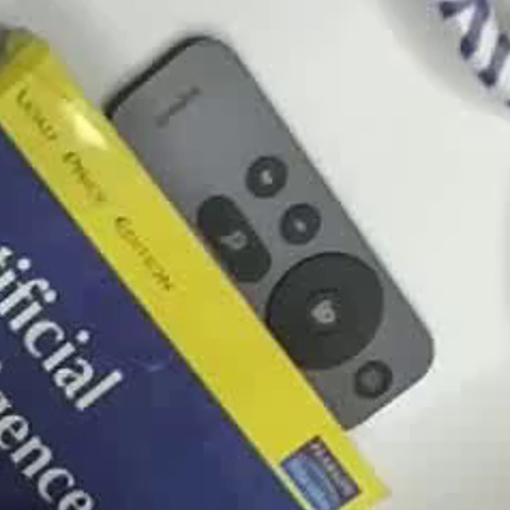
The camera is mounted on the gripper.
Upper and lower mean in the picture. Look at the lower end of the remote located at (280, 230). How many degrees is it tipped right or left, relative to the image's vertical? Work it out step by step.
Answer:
Ends: lower (400, 397); upper (159, 63)
Result: 36 degrees right.
